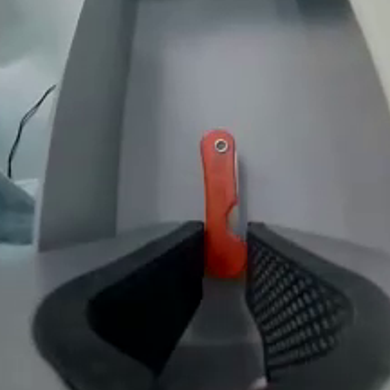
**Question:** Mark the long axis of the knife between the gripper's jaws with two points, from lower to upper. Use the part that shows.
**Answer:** 224,279 and 218,130

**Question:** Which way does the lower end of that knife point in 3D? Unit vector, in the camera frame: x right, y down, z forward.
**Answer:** (0.02, 1.00, -0.08)

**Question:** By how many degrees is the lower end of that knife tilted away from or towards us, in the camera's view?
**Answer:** towards by 3 degrees

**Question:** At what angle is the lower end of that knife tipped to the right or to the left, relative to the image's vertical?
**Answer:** right by 2 degrees

